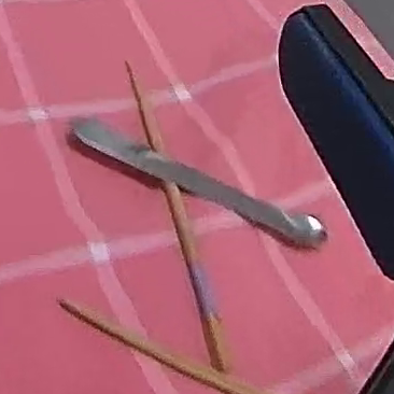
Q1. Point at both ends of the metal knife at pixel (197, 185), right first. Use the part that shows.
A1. (325, 238) and (71, 124)

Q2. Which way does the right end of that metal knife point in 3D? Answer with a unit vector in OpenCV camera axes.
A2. x=0.89, y=0.44, z=0.11

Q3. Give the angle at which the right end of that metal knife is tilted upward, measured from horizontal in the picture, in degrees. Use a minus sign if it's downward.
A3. -24

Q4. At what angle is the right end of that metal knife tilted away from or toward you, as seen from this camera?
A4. away by 6°

